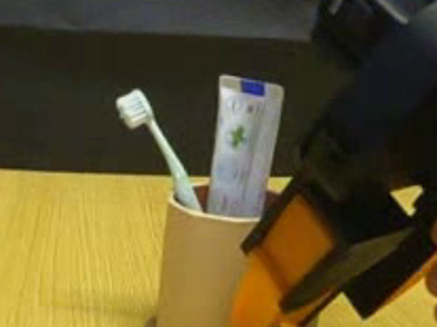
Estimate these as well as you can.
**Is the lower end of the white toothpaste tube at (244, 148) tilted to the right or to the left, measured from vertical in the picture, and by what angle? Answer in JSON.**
{"direction": "left", "degrees": 7}

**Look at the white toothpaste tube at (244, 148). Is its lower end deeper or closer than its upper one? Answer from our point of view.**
Deeper

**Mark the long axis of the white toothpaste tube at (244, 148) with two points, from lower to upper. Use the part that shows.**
(235, 216) and (253, 79)

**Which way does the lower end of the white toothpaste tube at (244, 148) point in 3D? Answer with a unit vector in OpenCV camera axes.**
(-0.10, 0.95, 0.28)

